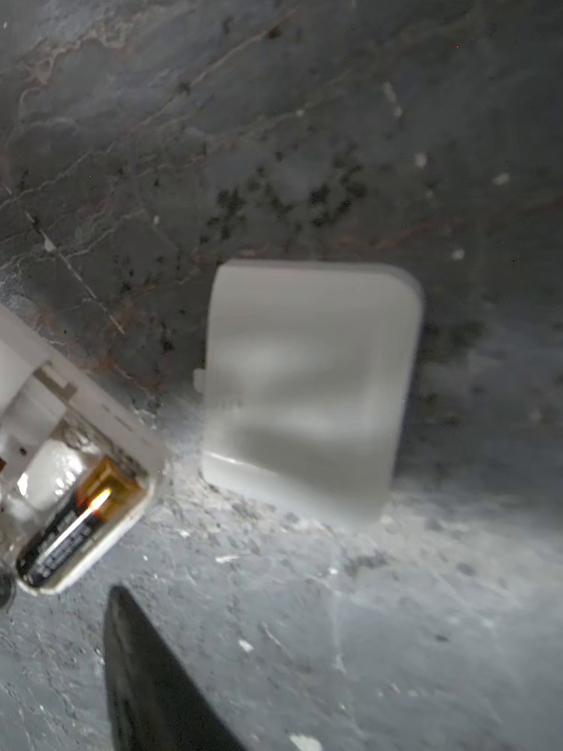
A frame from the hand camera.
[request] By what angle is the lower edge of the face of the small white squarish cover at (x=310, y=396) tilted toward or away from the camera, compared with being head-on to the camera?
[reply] 19° away from the camera
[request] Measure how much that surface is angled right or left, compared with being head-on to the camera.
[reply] 4° left
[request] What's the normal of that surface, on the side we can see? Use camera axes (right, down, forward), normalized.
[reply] [-0.11, 0.30, -0.95]
